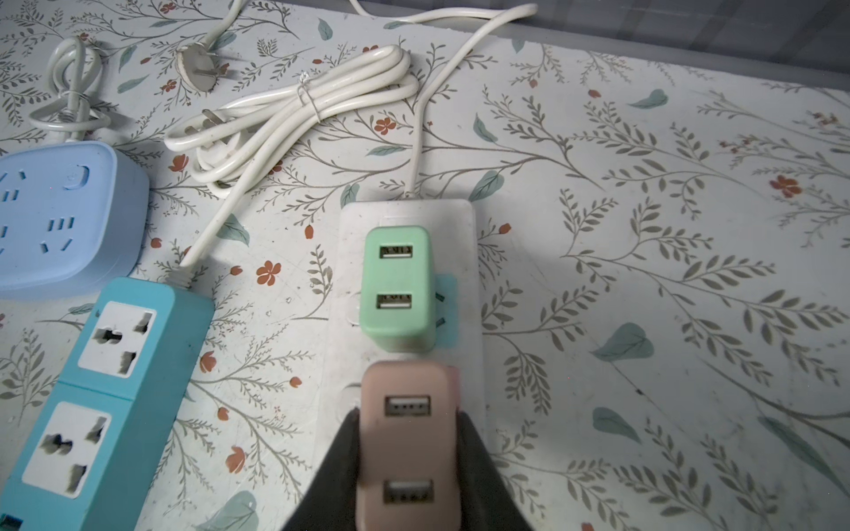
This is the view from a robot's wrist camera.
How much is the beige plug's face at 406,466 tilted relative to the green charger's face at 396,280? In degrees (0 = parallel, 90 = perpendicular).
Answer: 6°
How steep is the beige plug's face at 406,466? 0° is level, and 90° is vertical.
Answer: 6°
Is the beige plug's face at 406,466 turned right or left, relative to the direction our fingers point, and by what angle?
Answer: left by 5°
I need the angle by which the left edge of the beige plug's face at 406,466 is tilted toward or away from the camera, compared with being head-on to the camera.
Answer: away by 4°
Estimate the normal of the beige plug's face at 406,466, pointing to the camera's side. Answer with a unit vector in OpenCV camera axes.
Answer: (-0.01, -0.25, -0.97)
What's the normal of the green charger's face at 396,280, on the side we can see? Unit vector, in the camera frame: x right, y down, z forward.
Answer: (-0.04, -0.34, -0.94)
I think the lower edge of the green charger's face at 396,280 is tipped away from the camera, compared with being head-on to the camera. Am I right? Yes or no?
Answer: no
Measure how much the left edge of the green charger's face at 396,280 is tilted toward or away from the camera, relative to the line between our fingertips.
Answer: away by 6°
